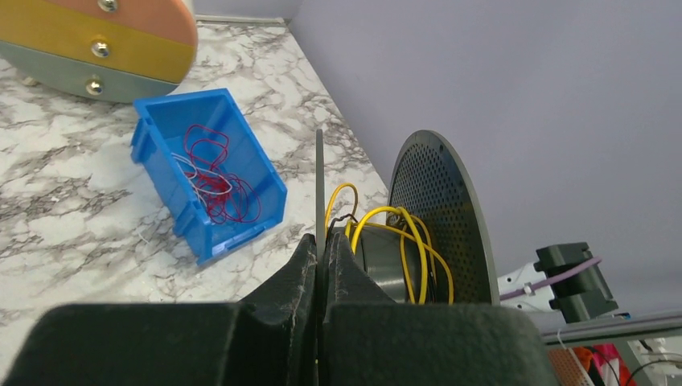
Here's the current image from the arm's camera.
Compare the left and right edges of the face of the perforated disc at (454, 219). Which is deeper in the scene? left
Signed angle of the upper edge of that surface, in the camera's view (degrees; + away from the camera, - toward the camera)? 3
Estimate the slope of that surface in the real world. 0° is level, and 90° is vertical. 67°
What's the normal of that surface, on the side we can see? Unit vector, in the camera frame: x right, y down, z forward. (-0.97, -0.06, -0.23)
